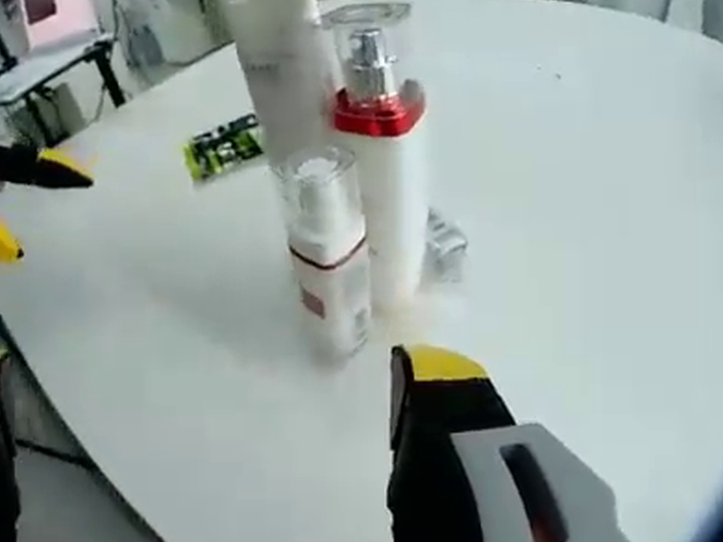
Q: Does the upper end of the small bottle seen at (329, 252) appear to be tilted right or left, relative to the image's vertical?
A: left
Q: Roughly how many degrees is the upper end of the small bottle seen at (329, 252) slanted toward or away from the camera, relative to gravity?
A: away from the camera by 6 degrees
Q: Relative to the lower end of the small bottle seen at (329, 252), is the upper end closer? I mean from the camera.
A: yes
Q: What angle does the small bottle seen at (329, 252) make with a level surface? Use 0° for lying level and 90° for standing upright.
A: 84 degrees
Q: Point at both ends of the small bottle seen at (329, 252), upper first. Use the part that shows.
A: (310, 148) and (342, 358)
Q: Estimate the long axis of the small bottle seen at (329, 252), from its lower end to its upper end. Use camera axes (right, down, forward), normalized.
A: [-0.07, -0.74, -0.67]
